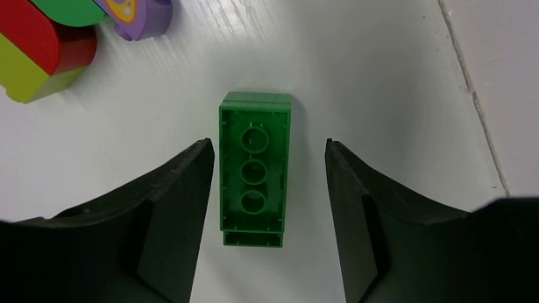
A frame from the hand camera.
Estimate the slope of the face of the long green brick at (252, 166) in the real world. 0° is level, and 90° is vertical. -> 1°
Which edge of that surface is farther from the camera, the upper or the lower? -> Lower
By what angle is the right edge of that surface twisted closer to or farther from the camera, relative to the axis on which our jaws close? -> Closer by 1°
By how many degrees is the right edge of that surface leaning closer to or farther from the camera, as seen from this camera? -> Closer by 6°
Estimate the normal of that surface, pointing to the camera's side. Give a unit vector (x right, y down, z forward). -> x=-0.05, y=0.41, z=-0.91
